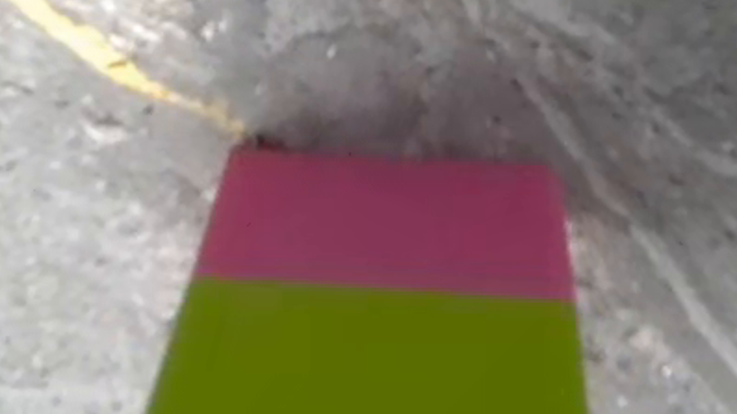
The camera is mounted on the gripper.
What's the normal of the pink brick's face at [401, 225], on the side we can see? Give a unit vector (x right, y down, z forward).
[0.04, -0.83, -0.55]
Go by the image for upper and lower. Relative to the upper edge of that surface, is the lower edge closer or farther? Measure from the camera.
Closer.
